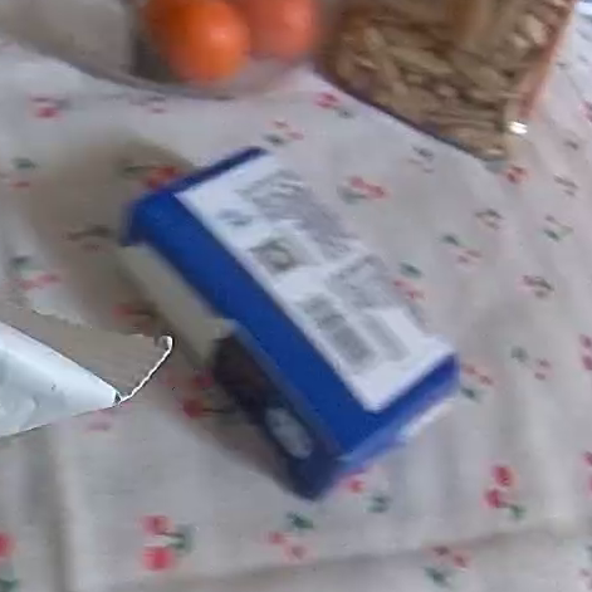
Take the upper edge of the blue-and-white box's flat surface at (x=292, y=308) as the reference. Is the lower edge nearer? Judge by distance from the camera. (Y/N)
Y
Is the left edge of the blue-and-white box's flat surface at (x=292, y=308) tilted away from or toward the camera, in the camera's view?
Toward the camera
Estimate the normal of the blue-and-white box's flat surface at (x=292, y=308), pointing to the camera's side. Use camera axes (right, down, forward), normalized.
x=0.34, y=-0.61, z=-0.72
